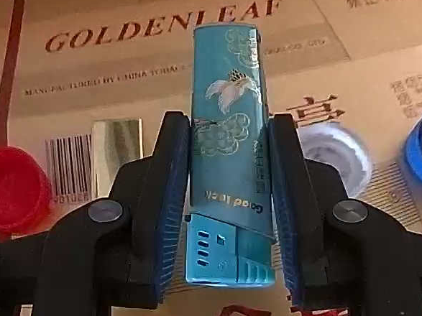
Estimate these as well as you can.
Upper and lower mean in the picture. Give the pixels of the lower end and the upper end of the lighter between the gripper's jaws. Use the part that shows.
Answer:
229,287 and 229,23
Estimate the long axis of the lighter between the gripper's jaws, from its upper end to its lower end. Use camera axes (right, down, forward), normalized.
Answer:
x=-0.02, y=0.94, z=-0.33
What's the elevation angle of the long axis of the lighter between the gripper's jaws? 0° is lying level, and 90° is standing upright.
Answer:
7 degrees
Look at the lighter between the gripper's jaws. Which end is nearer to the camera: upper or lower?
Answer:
the lower end
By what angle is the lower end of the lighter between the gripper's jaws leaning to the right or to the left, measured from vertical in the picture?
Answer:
0 degrees
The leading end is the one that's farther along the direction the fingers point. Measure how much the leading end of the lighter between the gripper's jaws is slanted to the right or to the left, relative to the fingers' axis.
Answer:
0 degrees
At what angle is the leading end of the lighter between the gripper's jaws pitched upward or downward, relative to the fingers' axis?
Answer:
upward by 36 degrees
